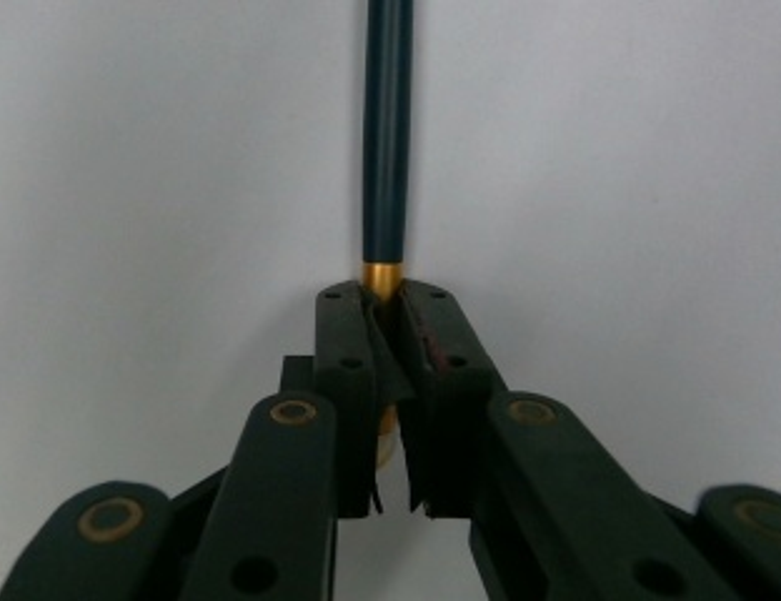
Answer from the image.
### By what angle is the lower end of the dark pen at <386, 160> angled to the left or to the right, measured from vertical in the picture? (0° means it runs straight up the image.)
left by 2°

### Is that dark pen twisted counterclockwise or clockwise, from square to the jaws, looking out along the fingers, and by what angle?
0°

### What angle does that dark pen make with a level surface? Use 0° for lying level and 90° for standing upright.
1°

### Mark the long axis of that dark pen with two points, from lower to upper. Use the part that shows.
<380, 301> and <391, 0>

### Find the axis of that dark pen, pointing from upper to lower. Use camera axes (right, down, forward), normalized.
(-0.04, 0.96, 0.28)

